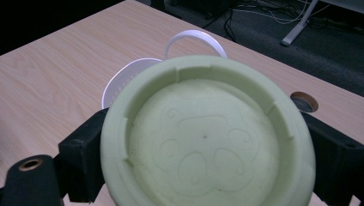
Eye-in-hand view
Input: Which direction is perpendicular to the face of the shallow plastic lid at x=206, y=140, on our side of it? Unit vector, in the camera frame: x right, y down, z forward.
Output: (0.01, -0.43, -0.90)
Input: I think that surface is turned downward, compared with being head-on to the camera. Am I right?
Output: No.
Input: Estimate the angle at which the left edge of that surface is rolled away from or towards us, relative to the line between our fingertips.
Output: 0°.
